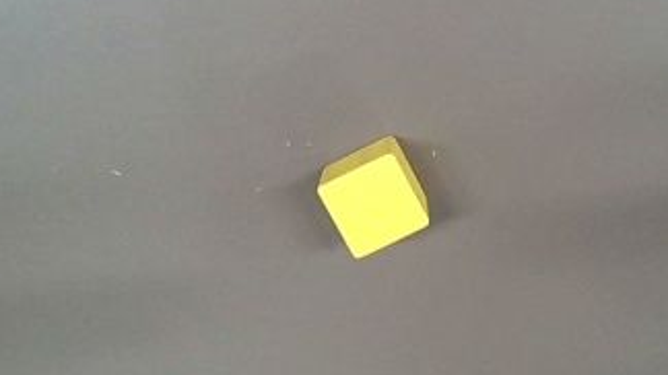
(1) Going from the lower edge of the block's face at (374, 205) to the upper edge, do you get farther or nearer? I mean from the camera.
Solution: nearer
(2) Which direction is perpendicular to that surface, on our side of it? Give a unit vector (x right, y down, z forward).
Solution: x=-0.08, y=0.28, z=-0.96
